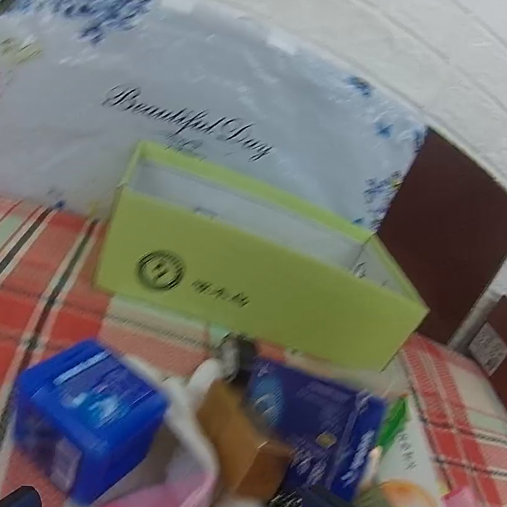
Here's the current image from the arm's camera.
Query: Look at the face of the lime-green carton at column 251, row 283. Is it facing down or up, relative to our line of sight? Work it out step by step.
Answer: Normal (right, down, forward): [0.10, 0.47, -0.88]
Result: down
